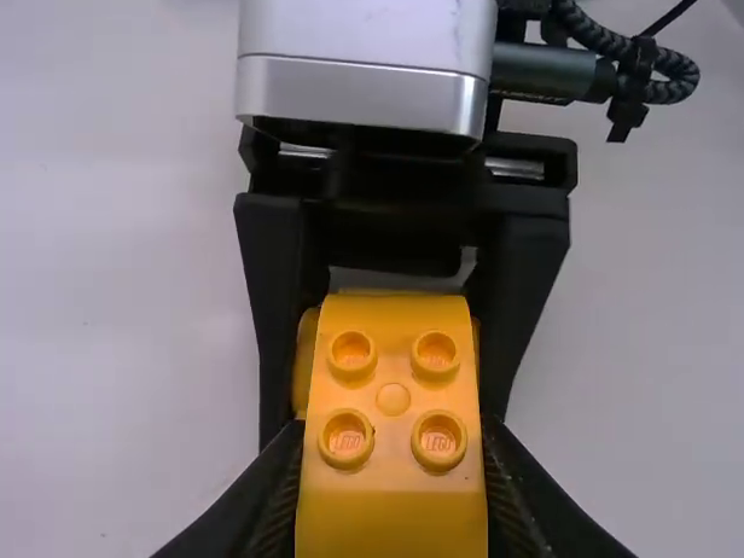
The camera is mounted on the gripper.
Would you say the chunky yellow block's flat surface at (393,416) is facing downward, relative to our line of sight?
nope
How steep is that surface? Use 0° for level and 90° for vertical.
3°
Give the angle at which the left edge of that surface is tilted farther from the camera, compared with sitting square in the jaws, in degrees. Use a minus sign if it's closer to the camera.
-1
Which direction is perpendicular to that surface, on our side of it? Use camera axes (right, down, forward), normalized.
[-0.03, -0.57, -0.82]
